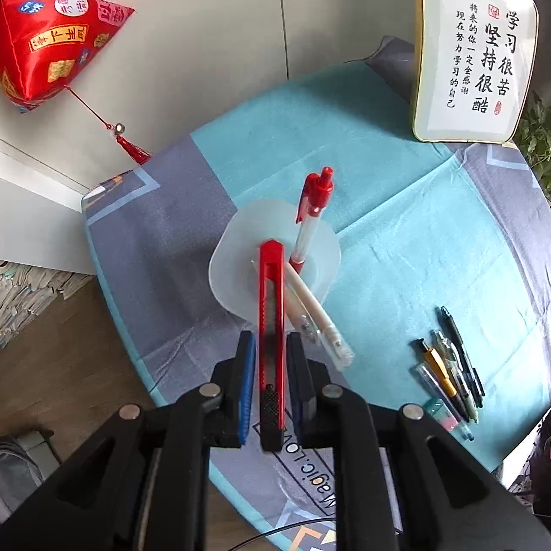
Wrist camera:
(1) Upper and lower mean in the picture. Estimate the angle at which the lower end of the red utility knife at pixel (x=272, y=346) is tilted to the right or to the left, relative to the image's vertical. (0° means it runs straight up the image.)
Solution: 0°
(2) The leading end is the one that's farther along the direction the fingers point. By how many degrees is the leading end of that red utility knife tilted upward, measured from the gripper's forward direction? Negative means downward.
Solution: 46
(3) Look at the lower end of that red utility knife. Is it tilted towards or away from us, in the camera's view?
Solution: towards us
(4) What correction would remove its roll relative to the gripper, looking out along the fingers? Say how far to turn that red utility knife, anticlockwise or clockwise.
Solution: turn it 1° clockwise
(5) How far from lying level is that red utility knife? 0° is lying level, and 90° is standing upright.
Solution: 23°
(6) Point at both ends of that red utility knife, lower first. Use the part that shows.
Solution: (x=272, y=451) and (x=271, y=239)
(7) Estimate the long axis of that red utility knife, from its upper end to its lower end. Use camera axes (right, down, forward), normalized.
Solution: x=0.01, y=0.88, z=-0.48
